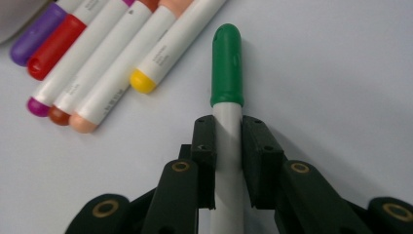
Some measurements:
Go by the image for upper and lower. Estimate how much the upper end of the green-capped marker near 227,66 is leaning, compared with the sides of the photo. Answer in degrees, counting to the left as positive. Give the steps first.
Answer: Ends: upper 226,23; lower 227,105
Result: 1
